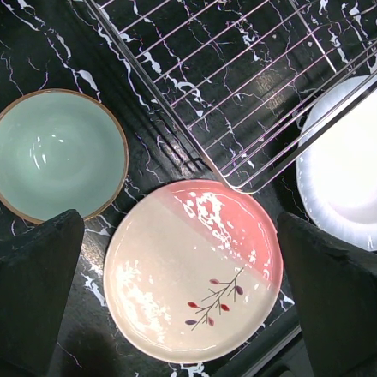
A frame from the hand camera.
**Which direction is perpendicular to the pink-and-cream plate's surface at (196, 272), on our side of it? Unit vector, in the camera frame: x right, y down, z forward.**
[0.24, 0.07, -0.97]

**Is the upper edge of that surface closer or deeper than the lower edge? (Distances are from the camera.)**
Closer

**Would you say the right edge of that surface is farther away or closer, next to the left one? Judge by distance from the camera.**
Farther away

